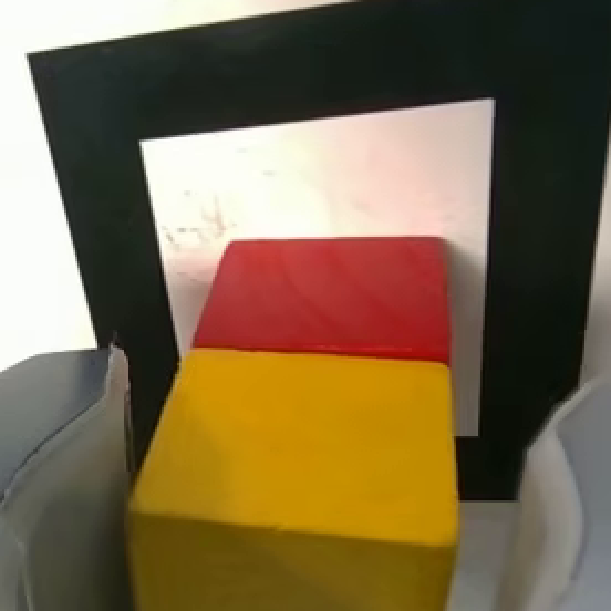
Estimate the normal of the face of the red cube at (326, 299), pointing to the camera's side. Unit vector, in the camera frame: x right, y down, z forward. x=-0.01, y=-0.87, z=-0.50
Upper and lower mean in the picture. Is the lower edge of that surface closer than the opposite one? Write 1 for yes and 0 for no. 1
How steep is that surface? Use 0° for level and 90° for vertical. 88°
